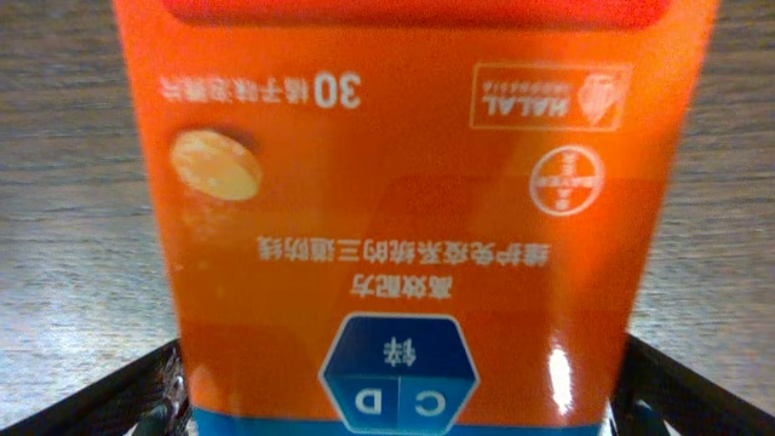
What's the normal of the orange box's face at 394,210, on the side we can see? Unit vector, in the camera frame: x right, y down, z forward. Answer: [-0.03, 0.30, -0.95]
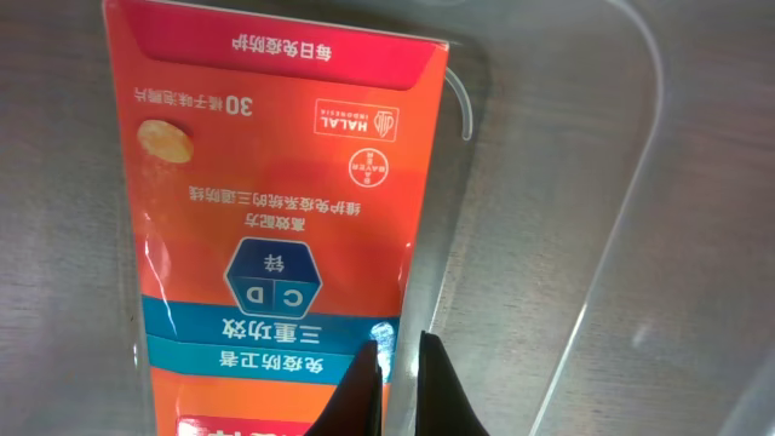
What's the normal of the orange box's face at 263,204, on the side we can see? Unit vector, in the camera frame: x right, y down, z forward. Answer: [0.09, 0.33, -0.94]
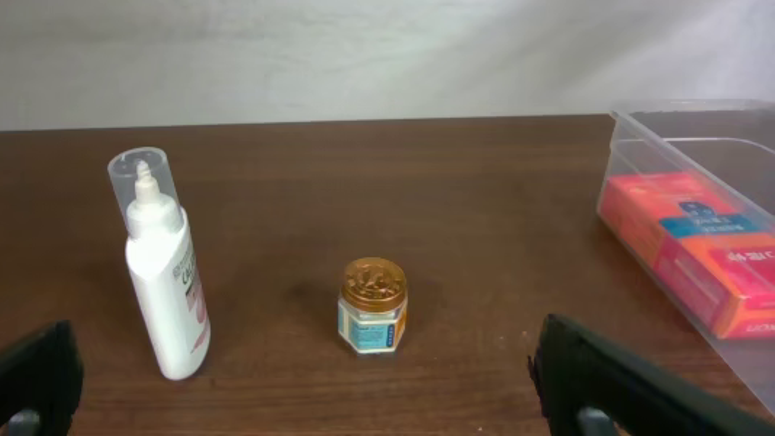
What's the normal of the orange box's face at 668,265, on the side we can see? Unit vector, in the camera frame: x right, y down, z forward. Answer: [-0.99, 0.02, -0.15]
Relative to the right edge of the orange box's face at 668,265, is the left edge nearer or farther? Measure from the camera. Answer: farther
